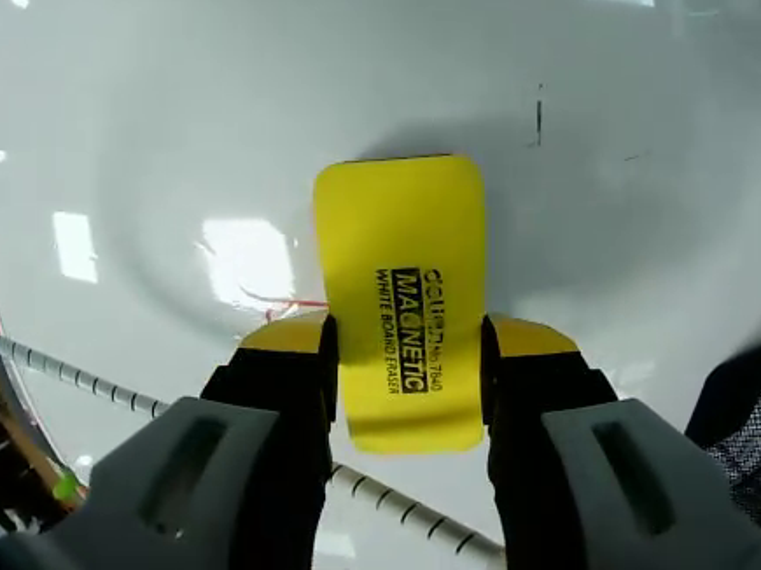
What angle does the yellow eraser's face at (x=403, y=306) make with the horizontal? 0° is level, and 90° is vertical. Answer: 0 degrees
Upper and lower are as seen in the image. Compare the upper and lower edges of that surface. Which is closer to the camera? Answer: the upper edge
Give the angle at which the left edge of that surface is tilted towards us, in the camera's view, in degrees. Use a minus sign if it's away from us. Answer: -2
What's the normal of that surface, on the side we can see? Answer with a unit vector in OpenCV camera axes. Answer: (-0.10, 0.32, -0.94)
